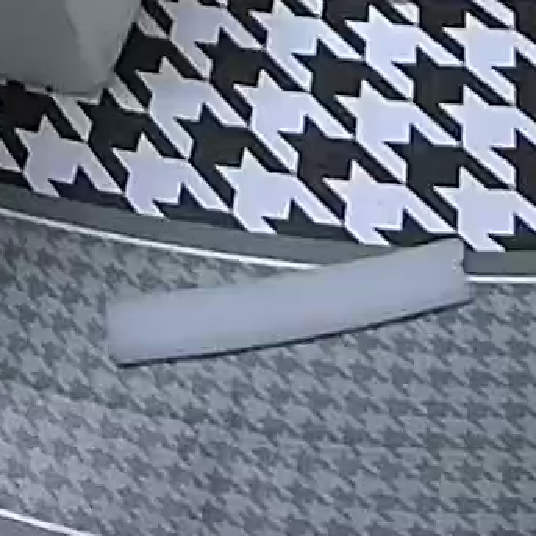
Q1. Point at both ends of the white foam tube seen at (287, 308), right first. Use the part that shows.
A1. (467, 266) and (104, 333)

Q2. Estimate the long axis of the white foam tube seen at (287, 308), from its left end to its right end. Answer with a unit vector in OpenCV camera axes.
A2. (0.98, -0.19, -0.01)

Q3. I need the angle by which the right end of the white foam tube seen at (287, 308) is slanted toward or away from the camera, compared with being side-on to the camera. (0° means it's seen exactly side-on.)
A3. 0 degrees

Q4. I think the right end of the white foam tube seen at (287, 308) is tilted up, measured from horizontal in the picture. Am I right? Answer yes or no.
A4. Yes

